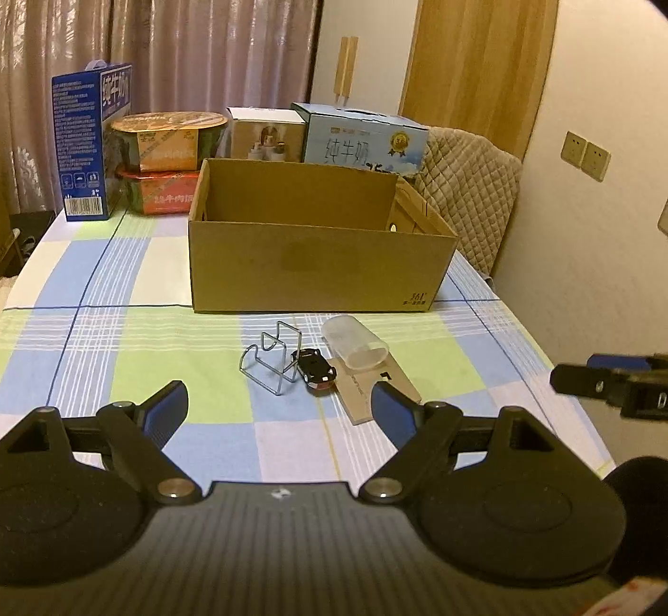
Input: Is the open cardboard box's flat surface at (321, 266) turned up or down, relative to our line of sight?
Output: down
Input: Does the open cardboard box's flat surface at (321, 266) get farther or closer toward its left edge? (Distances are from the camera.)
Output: closer
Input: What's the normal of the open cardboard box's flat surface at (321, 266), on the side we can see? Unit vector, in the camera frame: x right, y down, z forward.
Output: (0.21, 0.69, -0.70)
